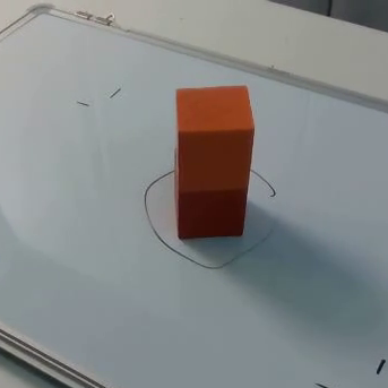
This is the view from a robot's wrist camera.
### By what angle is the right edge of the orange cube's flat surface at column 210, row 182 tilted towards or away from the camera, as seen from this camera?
away by 5 degrees

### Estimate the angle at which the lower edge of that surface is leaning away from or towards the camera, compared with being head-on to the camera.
away by 42 degrees

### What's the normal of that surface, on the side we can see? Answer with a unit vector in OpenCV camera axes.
(0.04, 0.68, -0.73)

